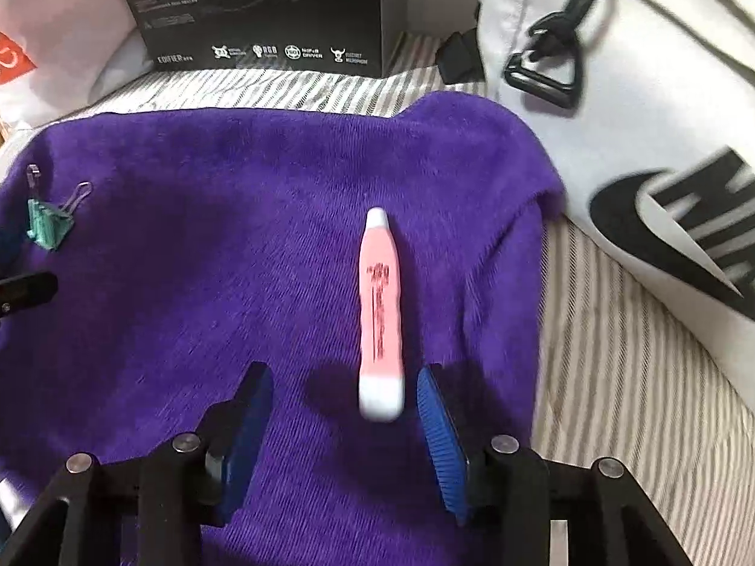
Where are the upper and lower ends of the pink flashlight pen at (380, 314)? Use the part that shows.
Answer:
(377, 207) and (381, 421)
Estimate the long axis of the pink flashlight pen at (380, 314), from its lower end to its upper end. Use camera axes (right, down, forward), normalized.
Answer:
(-0.02, -0.89, 0.45)
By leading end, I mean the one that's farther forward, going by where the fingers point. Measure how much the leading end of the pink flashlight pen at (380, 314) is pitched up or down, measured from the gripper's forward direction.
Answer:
up by 48°
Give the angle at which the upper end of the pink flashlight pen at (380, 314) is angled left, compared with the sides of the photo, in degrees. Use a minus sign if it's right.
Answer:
1
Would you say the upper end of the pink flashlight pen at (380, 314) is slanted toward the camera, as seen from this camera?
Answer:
no
